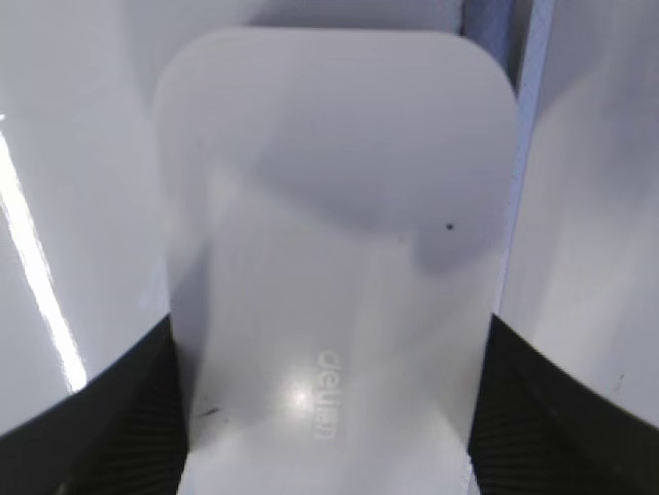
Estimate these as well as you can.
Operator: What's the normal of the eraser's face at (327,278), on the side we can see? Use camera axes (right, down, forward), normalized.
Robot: [0.01, 0.35, -0.94]
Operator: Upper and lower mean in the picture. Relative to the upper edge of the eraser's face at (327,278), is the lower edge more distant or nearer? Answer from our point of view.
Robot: more distant
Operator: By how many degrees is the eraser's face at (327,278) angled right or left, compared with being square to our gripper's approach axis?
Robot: left by 1°
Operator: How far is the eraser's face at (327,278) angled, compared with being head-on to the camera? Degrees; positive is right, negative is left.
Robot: 1
